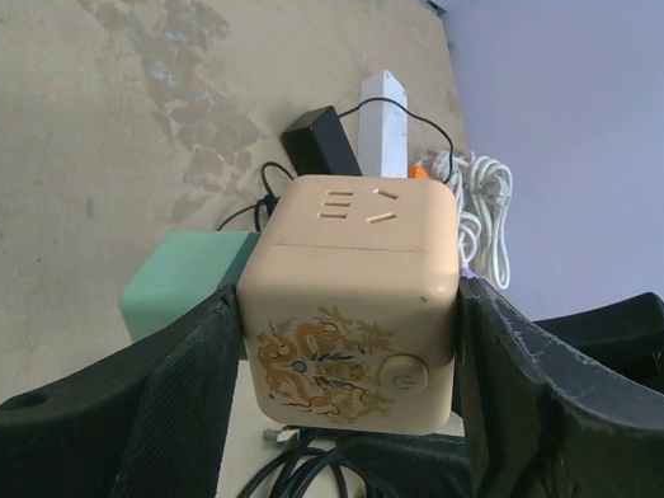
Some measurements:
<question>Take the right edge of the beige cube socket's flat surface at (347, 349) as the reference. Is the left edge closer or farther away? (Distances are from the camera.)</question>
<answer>Farther away</answer>
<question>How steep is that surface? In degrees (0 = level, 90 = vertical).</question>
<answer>76 deg</answer>
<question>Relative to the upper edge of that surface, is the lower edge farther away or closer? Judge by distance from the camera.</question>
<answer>Farther away</answer>
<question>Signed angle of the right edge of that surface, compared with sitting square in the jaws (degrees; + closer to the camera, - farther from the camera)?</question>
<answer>5</answer>
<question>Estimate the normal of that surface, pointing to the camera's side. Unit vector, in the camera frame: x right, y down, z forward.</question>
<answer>[-0.17, 0.53, -0.83]</answer>
